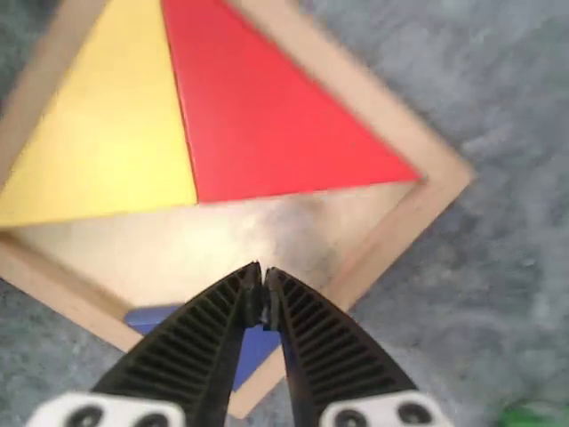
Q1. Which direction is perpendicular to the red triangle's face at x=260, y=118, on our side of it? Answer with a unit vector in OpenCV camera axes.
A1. (0.03, 0.28, -0.96)

